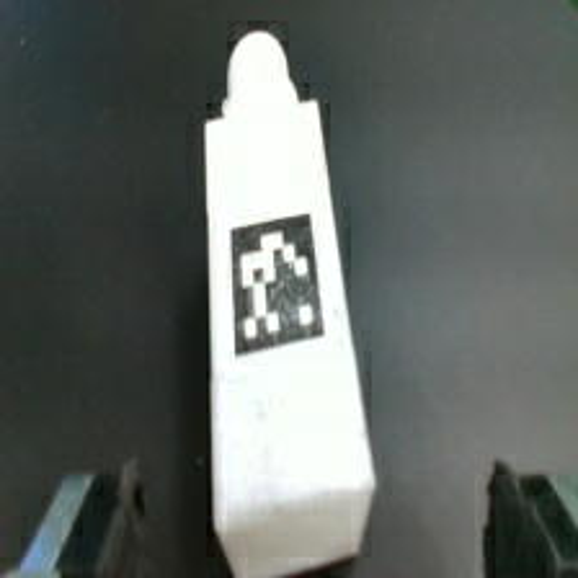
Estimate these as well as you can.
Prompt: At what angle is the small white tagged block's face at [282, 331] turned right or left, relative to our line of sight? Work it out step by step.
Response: Normal (right, down, forward): (-0.03, -0.56, -0.83)
Result: left by 3°

